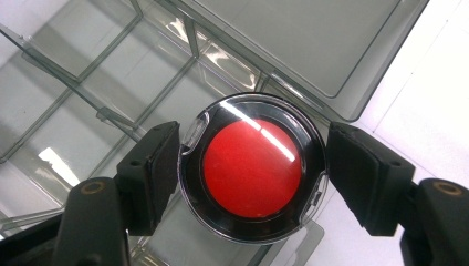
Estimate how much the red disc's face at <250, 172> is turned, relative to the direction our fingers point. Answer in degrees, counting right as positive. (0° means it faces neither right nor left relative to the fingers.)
-2
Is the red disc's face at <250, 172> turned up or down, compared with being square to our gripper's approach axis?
Up
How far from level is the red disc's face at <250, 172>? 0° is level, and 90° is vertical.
10°
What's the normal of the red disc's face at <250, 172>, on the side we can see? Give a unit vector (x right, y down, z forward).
x=-0.03, y=0.01, z=-1.00
